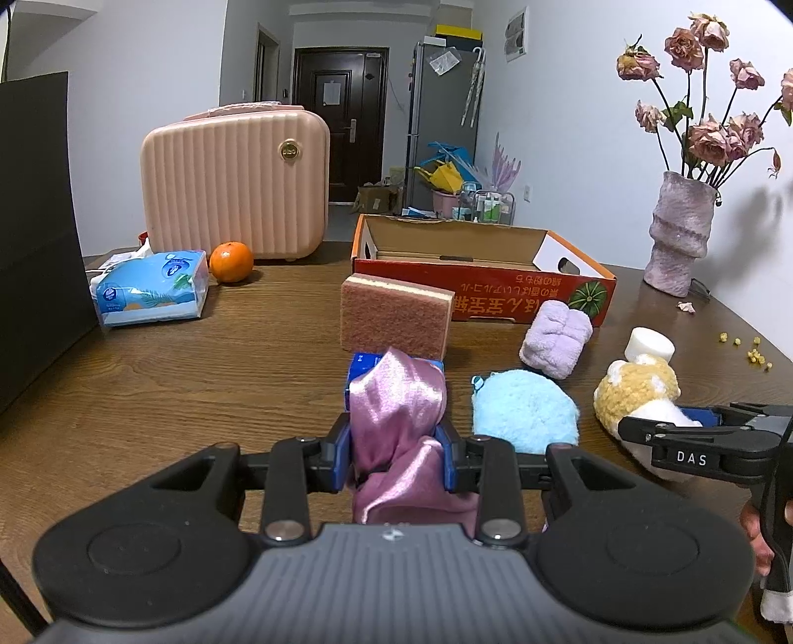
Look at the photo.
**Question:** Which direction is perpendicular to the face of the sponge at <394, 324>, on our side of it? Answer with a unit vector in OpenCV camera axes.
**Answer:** x=-0.30, y=0.40, z=-0.87

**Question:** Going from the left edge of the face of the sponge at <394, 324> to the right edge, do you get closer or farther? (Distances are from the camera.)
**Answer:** Closer

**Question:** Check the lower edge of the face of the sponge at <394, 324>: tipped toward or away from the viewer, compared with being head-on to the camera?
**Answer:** Away from the viewer

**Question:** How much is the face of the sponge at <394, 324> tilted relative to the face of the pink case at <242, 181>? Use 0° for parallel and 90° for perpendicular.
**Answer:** 23°

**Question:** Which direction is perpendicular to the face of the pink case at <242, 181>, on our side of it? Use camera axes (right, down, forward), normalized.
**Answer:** x=0.09, y=0.48, z=-0.87

